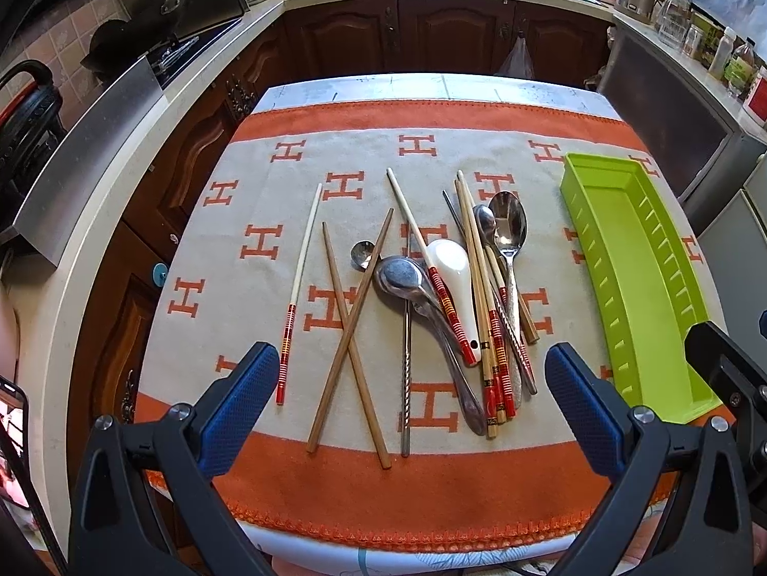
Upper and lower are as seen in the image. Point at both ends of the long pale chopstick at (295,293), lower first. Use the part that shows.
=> (278,405) and (320,182)
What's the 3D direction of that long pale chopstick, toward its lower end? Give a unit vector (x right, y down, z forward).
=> x=-0.06, y=0.90, z=-0.43
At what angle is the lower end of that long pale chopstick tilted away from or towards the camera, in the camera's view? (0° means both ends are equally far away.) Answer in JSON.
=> {"direction": "towards", "degrees": 25}
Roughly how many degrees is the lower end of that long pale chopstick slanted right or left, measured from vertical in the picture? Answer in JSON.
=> {"direction": "left", "degrees": 11}
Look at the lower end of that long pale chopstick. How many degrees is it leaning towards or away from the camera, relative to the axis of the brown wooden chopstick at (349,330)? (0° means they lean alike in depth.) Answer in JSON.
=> {"direction": "towards", "degrees": 8}
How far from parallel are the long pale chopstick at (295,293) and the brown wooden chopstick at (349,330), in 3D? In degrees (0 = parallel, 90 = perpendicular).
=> 14°
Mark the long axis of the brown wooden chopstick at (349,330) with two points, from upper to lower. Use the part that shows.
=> (393,208) and (309,452)
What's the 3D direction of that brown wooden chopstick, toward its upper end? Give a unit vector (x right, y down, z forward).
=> x=0.29, y=-0.89, z=0.36
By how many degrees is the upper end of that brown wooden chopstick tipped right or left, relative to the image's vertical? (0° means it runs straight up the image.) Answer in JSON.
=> {"direction": "right", "degrees": 19}
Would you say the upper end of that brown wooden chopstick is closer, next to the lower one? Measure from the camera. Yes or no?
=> no
